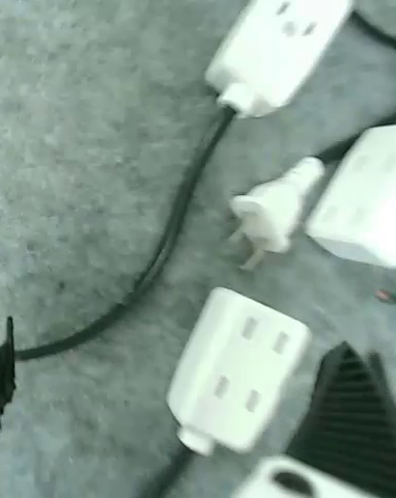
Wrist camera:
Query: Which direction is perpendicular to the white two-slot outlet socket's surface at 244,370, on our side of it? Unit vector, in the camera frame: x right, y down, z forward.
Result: (0.28, 0.06, -0.96)
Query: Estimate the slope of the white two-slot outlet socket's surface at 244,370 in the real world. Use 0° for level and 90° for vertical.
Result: 9 degrees
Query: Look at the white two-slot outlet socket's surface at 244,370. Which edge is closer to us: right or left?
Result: left
